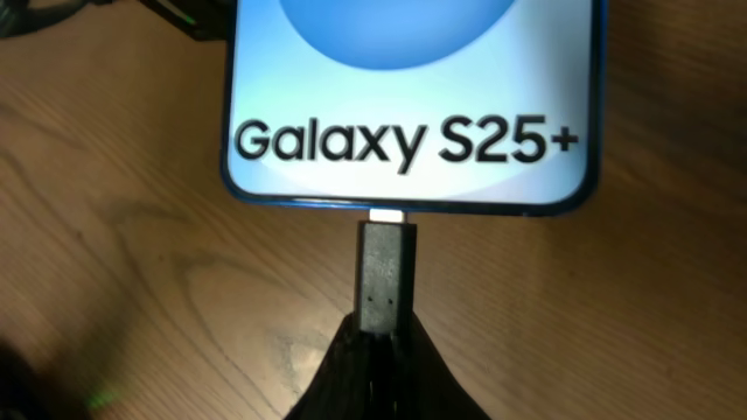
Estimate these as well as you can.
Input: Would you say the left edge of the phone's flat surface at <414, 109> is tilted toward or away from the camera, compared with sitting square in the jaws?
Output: away from the camera
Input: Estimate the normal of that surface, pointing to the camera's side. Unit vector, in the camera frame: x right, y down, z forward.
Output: (-0.17, -0.02, -0.99)
